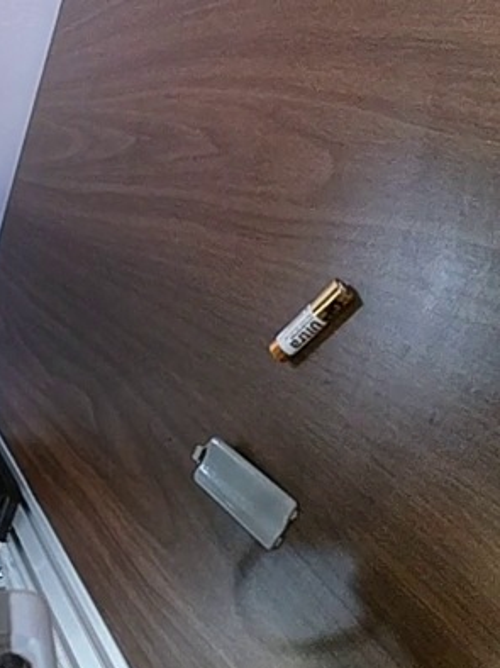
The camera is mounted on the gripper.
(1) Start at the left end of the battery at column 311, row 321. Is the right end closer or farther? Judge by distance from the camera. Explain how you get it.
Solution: Ends: right column 348, row 284; left column 273, row 356
Axis, left to right (right, down, forward): x=0.65, y=-0.62, z=-0.44
Result: Closer.
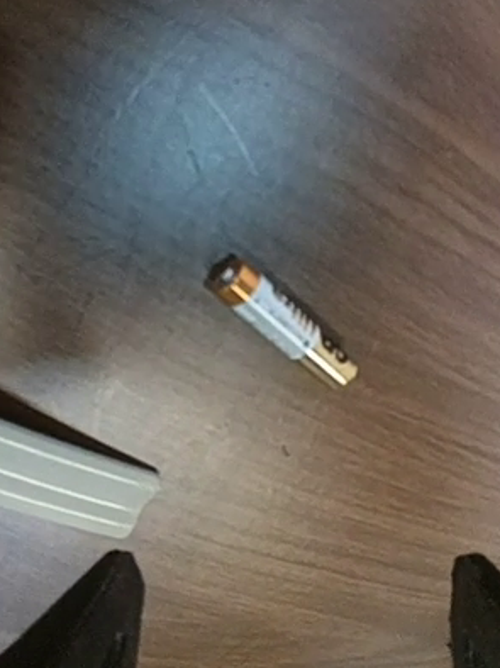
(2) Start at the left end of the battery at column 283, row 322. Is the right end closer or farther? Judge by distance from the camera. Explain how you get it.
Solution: Ends: right column 351, row 381; left column 216, row 262
Axis, left to right (right, down, forward): x=0.69, y=0.58, z=0.43
Result: Farther.
